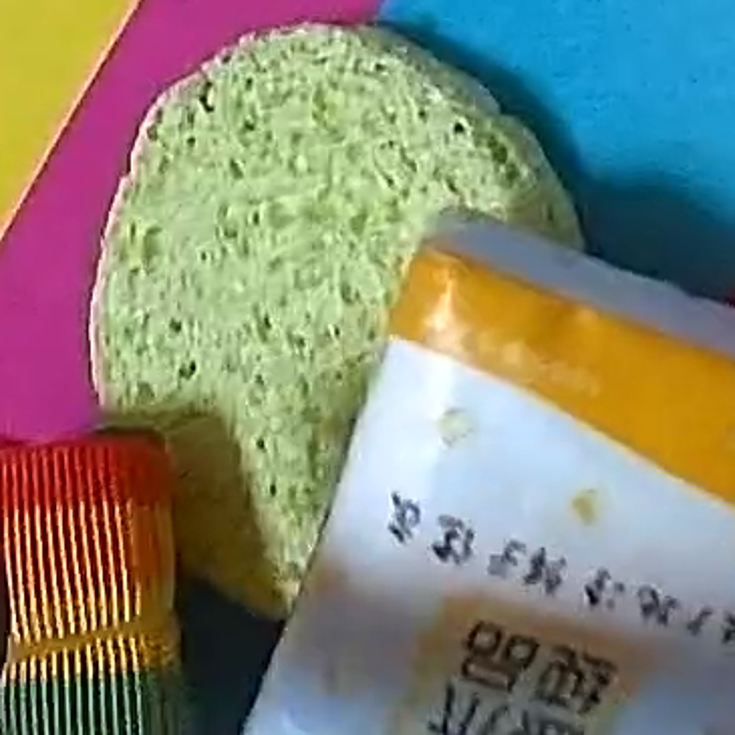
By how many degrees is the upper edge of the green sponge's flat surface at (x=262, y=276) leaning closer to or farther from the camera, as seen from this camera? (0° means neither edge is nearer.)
1 deg closer
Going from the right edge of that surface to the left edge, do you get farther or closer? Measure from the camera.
farther
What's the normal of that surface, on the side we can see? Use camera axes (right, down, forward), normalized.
(-0.61, 0.07, -0.79)
